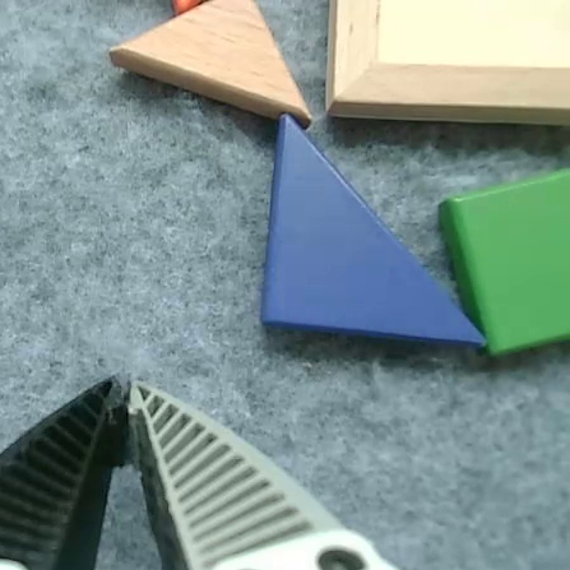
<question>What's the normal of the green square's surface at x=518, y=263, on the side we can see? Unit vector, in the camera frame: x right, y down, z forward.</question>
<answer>[0.08, -0.11, -0.99]</answer>
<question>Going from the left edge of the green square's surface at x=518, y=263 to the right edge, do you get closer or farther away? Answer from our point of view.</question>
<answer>farther away</answer>
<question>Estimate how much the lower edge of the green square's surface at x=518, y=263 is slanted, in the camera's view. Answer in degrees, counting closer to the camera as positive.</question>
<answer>8</answer>
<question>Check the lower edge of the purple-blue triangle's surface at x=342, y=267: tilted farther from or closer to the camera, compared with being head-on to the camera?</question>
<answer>closer to the camera</answer>
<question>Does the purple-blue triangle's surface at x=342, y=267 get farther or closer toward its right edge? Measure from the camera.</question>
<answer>farther</answer>
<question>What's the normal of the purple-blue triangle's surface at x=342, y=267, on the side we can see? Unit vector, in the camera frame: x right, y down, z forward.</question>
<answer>[0.14, -0.13, -0.98]</answer>
